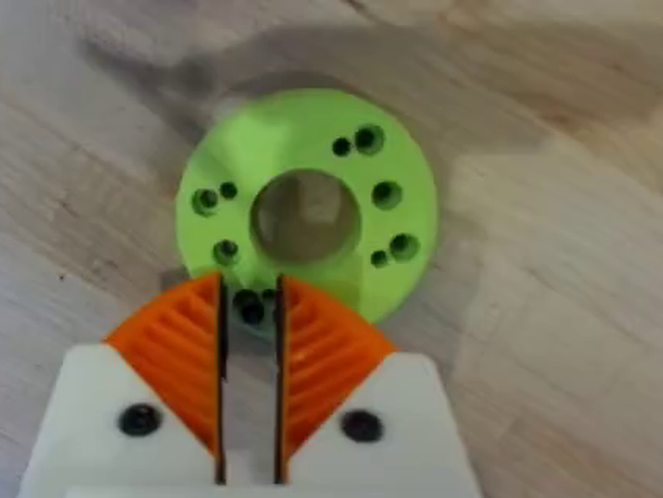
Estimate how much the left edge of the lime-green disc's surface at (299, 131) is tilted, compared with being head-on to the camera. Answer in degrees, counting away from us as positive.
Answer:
-2
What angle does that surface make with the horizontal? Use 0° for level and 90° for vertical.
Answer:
0°
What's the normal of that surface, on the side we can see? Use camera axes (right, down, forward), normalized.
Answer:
x=0.09, y=0.17, z=-0.98
